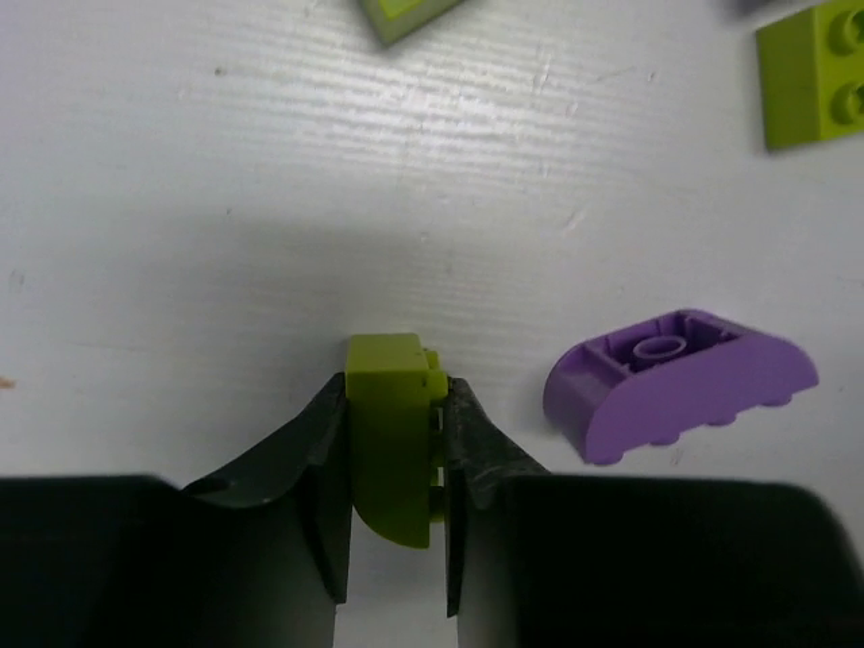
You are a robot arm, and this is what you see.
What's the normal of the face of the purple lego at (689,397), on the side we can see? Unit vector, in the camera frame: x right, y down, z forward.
(0.12, 0.22, -0.97)

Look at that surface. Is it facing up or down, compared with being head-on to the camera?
down

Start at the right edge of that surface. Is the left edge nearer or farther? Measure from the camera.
nearer

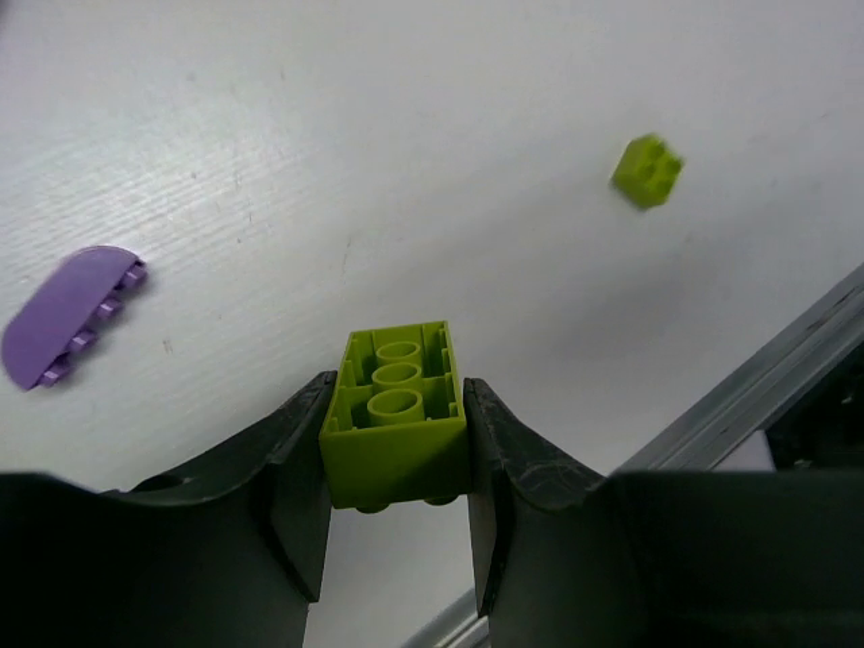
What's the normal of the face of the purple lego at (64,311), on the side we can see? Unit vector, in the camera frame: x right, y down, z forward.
(0.42, 0.03, -0.91)

